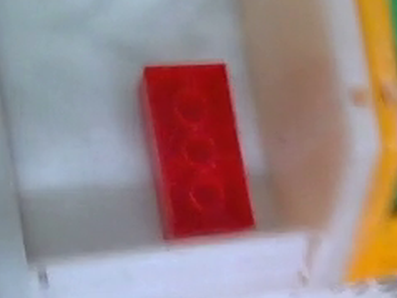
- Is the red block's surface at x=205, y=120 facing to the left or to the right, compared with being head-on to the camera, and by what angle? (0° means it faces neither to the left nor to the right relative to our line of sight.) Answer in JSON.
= {"direction": "right", "degrees": 14}
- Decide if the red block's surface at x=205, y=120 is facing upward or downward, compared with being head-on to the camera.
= up
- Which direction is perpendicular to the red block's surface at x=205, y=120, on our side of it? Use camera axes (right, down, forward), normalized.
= [0.21, -0.25, -0.95]
